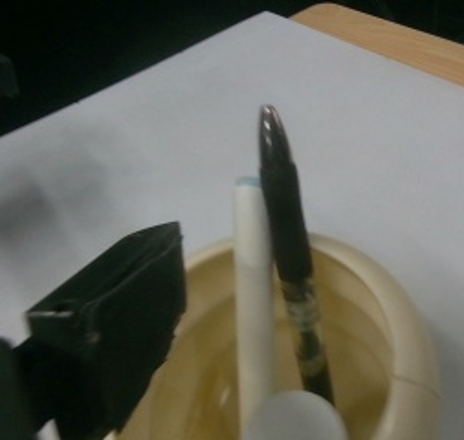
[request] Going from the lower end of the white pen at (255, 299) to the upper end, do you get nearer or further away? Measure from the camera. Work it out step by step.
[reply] Ends: upper (251, 176); lower (260, 435)
Axis, lower to upper (right, down, forward): [-0.04, -0.99, -0.10]
Result: nearer
